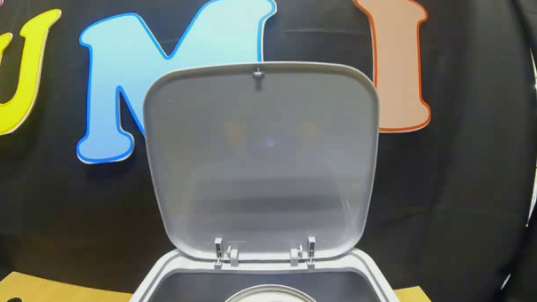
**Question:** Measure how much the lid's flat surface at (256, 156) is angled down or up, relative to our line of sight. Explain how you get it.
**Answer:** Normal (right, down, forward): [-0.01, 0.29, -0.96]
Result: 18 degrees down

